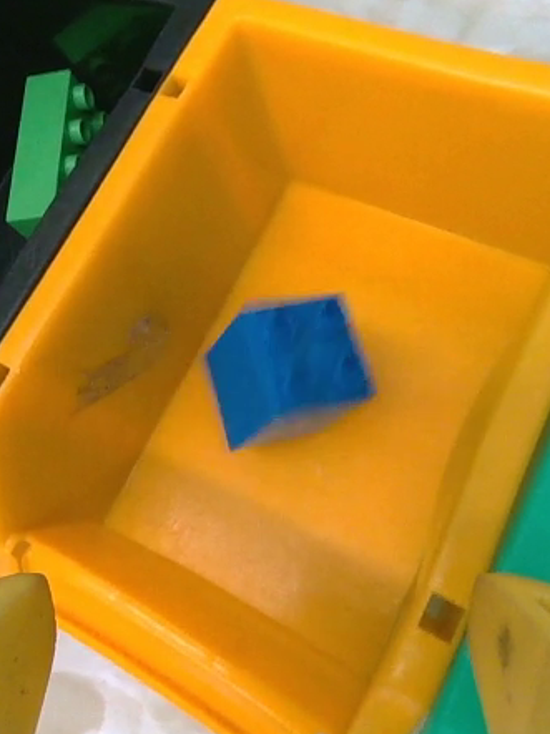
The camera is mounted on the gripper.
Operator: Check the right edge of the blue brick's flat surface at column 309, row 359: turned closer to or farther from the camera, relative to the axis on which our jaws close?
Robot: farther
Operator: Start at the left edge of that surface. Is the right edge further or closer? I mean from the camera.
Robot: further
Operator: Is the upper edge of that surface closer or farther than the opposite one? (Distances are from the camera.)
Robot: farther
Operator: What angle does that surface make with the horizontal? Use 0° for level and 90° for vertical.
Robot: 36°
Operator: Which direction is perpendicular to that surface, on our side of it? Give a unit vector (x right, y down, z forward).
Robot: [0.39, -0.26, -0.88]
